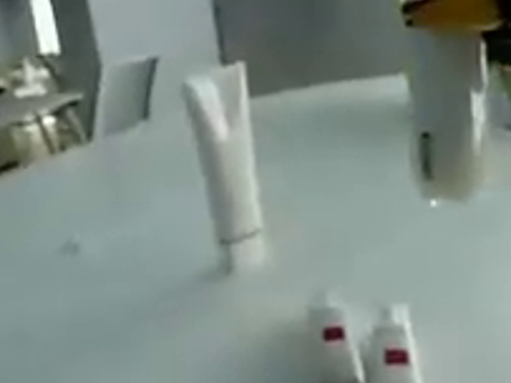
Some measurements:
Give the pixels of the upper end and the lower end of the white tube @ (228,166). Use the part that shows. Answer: (211,67) and (245,267)
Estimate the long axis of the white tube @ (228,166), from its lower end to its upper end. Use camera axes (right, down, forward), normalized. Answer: (-0.14, -0.94, -0.31)
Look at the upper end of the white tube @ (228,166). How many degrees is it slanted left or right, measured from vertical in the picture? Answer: Left by 10 deg
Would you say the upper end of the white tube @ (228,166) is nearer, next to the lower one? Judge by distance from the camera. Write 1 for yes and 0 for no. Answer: 1
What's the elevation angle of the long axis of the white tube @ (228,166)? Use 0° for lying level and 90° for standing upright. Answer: 88 deg
